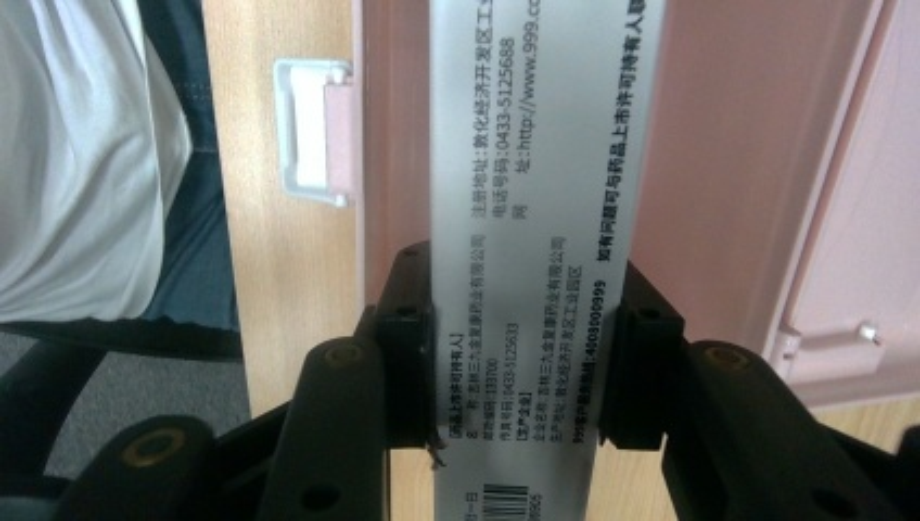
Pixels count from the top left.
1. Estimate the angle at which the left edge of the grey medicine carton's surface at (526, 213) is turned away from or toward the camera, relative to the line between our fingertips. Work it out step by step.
Normal (right, down, forward): [-0.02, 0.38, -0.93]
Line between the fingertips: [1.00, 0.01, 0.01]
Result: away from the camera by 1°
